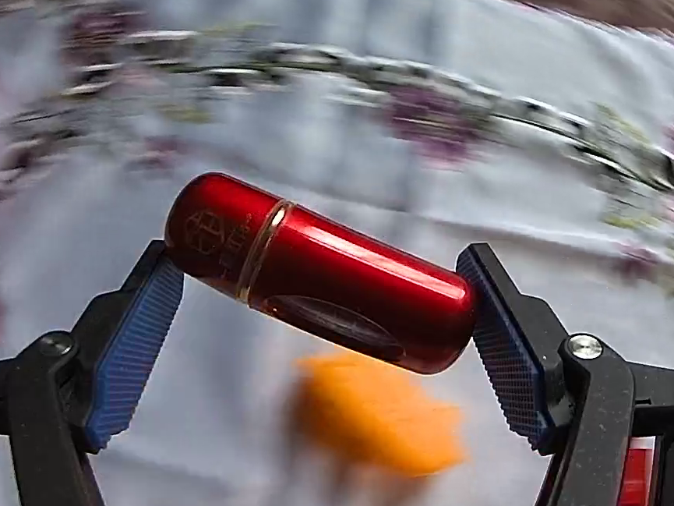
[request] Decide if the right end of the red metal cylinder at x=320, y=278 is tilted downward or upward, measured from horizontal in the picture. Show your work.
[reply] Ends: right x=471, y=340; left x=173, y=204
Result: Down.
